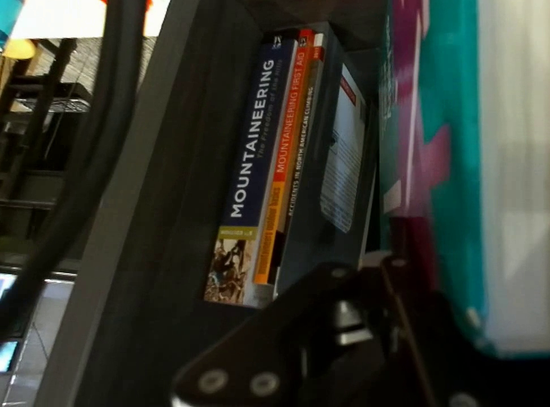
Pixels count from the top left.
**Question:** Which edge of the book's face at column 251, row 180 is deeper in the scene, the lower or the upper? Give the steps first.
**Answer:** Normal (right, down, forward): (-0.47, -0.33, -0.82)
Result: The upper edge.

